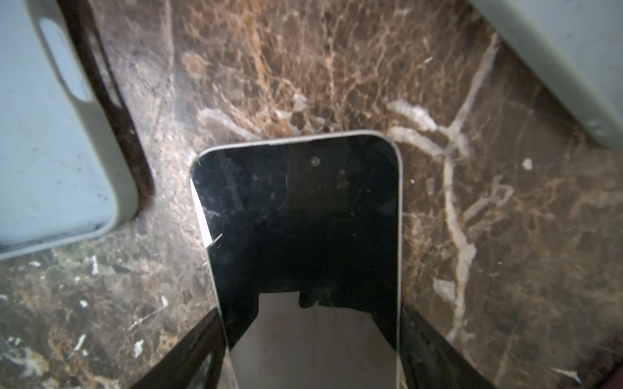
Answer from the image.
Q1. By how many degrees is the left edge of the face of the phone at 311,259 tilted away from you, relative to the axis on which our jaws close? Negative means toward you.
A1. 0

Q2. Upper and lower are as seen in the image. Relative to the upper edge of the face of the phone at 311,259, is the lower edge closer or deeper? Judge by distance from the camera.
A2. deeper

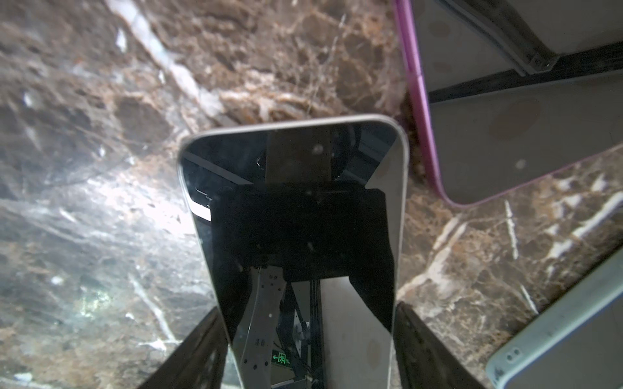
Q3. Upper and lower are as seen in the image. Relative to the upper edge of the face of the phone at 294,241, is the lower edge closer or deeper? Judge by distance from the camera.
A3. deeper

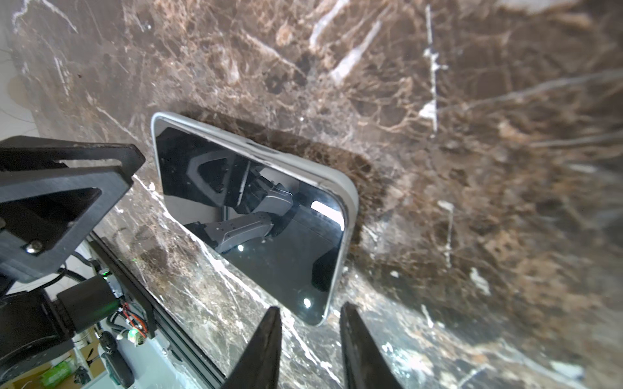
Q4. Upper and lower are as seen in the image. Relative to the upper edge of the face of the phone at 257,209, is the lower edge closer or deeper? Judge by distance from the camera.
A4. deeper

